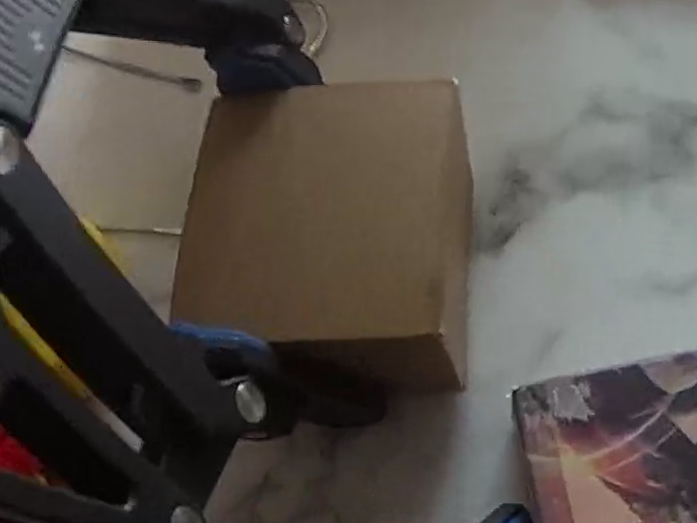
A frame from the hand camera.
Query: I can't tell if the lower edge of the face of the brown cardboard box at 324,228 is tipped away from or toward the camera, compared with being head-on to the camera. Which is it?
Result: Toward
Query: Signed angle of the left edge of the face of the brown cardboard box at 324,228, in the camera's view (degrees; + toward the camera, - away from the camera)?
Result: -18
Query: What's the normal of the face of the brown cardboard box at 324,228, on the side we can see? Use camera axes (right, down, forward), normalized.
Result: (-0.25, -0.40, -0.88)
